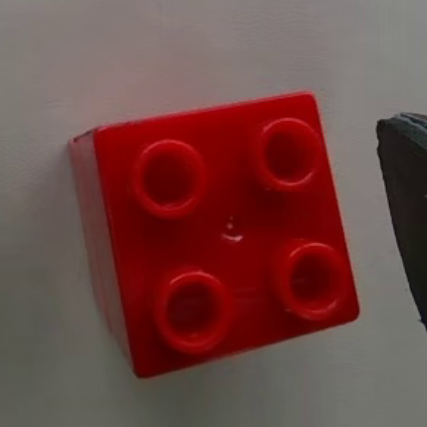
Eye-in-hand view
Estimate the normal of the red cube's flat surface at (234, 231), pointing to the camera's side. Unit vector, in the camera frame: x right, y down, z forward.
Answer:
x=0.32, y=0.09, z=-0.94
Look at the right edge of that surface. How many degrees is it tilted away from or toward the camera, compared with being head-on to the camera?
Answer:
away by 21°
